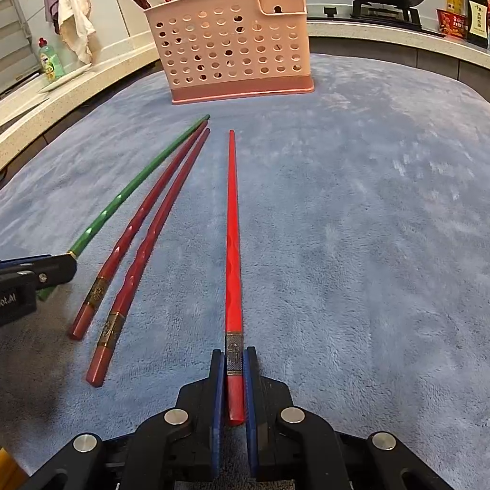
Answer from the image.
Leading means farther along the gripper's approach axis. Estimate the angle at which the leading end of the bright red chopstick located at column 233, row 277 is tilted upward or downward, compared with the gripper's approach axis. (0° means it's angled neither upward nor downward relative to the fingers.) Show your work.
Ends: upper column 231, row 129; lower column 235, row 425
Axis, lower to upper (right, down, forward): [-0.04, -0.71, 0.71]
Fingers: [-0.03, -0.12, 0.99]
Result: 38 deg up.
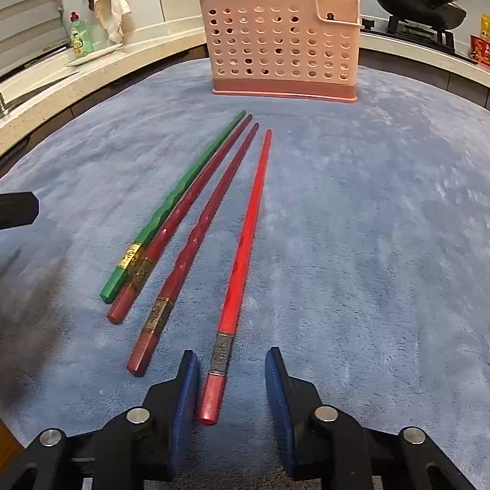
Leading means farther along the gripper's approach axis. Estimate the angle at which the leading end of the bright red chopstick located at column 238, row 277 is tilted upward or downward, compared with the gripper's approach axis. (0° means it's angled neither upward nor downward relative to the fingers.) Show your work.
Ends: upper column 269, row 129; lower column 206, row 425
Axis, lower to upper (right, down, forward): [0.15, -0.72, 0.67]
Fingers: [-0.04, -0.12, 0.99]
Result: 41 deg up.
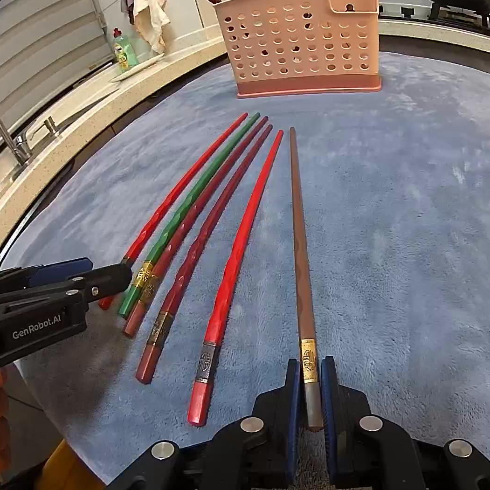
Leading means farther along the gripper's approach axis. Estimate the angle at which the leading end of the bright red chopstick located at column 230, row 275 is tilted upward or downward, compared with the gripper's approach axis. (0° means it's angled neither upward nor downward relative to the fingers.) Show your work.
Ends: upper column 281, row 130; lower column 195, row 425
Axis, lower to upper (right, down, forward): [0.23, -0.76, 0.61]
Fingers: [0.23, -0.08, 0.97]
Result: 45 deg up.
